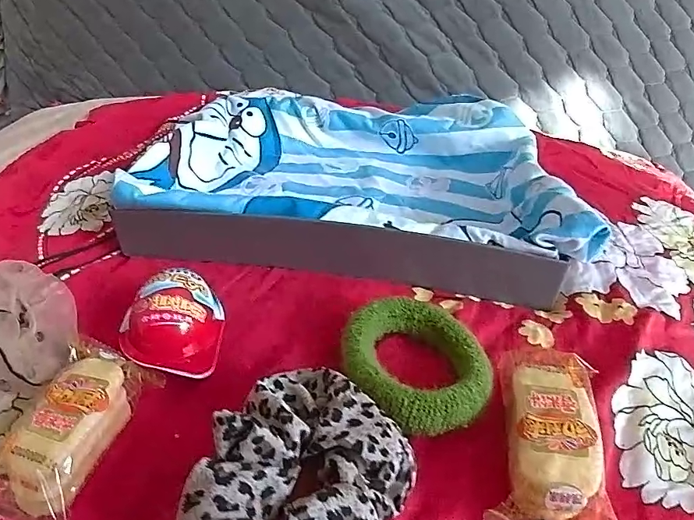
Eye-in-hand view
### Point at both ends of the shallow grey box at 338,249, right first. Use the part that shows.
564,291 and 108,233

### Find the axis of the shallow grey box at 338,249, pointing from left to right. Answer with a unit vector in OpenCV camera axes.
(0.99, 0.13, -0.10)

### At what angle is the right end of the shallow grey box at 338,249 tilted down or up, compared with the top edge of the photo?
down by 7°

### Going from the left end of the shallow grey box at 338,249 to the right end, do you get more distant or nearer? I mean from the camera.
nearer

